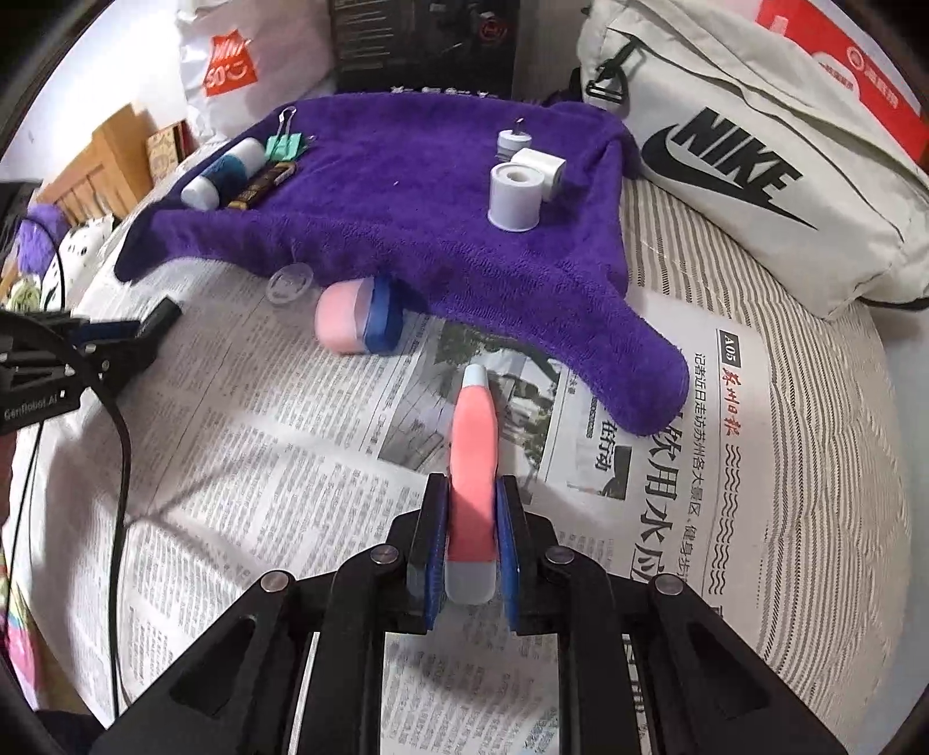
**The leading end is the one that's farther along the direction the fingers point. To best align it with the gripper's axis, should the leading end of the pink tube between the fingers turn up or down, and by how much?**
turn it 49° down

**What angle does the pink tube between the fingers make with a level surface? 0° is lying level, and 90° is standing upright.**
0°

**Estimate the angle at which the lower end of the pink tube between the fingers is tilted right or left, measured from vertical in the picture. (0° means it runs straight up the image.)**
2° left

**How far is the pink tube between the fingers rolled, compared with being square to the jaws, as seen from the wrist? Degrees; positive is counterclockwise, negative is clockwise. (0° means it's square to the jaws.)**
-2

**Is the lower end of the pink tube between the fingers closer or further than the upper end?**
closer

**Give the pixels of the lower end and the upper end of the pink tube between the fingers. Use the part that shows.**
[470, 604] and [477, 364]

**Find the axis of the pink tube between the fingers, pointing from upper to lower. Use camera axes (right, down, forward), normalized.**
(-0.04, 0.87, -0.49)

